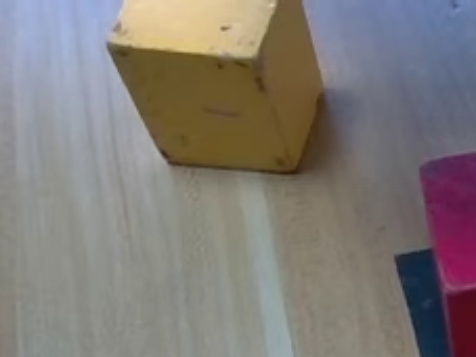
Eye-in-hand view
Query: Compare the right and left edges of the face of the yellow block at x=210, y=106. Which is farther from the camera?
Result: The left edge
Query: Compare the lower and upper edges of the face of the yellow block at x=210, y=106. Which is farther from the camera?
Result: The lower edge
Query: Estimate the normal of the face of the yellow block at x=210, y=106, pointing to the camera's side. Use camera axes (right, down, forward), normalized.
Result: [-0.29, 0.66, -0.69]
